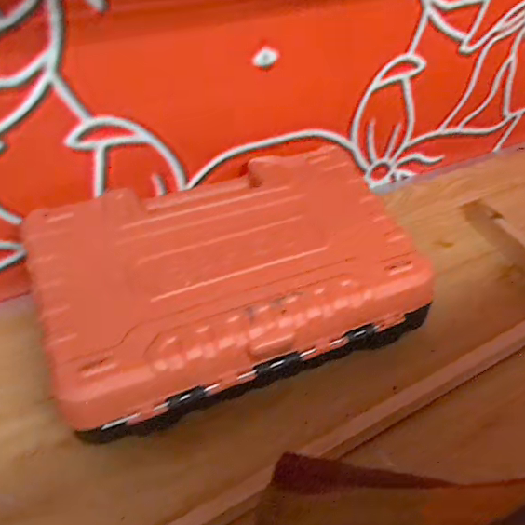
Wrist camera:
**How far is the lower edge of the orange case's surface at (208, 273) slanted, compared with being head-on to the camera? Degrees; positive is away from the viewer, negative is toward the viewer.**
-48

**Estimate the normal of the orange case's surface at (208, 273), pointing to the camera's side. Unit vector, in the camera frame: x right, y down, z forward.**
x=-0.06, y=-0.75, z=-0.65

